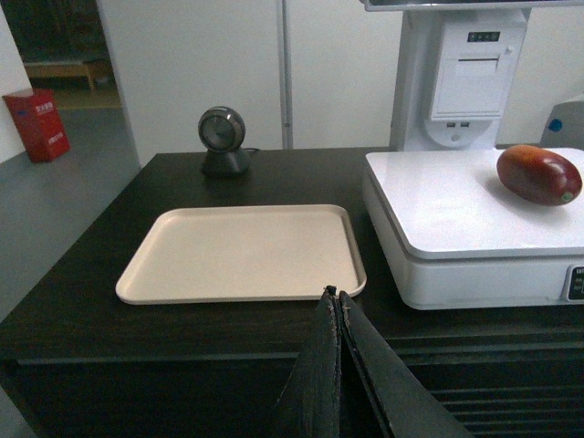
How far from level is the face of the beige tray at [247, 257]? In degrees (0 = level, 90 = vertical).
0°
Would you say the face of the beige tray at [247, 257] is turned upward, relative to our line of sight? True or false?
true
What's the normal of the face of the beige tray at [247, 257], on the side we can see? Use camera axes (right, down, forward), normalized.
[-0.05, -0.87, -0.49]
